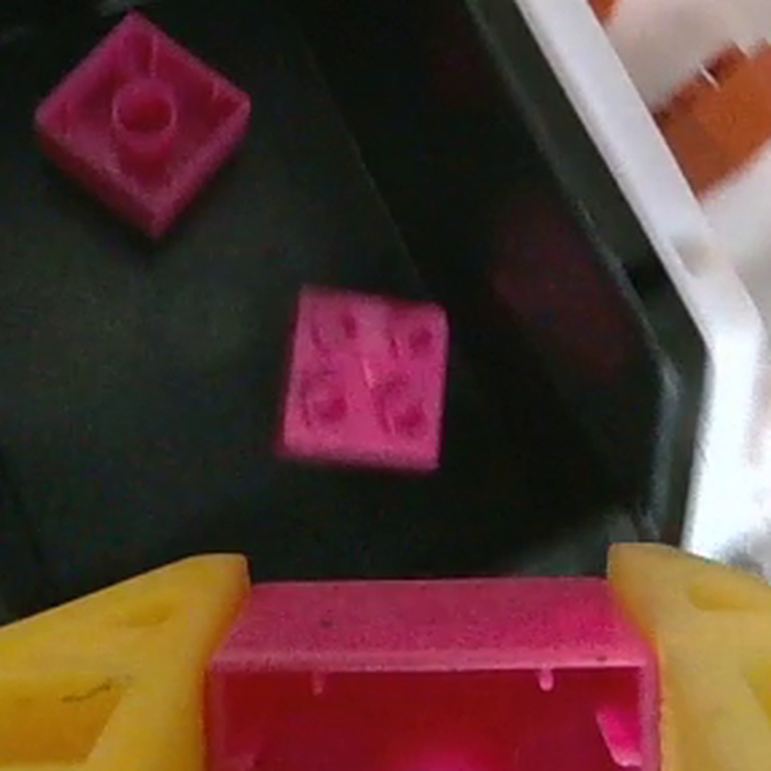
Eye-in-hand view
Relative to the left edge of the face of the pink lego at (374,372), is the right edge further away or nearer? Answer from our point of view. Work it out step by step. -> Normal (right, down, forward): (0.18, -0.12, -0.98)
Result: further away
